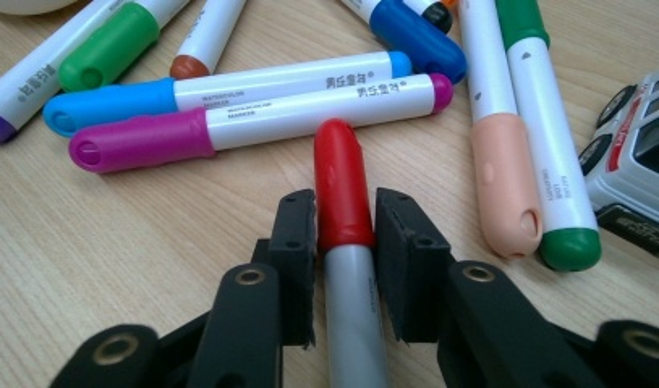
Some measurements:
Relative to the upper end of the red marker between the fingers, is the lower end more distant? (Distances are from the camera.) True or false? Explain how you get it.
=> Ends: lower 361,387; upper 333,119
Axis, upper to lower (right, down, forward): x=0.08, y=0.88, z=-0.47
Result: False
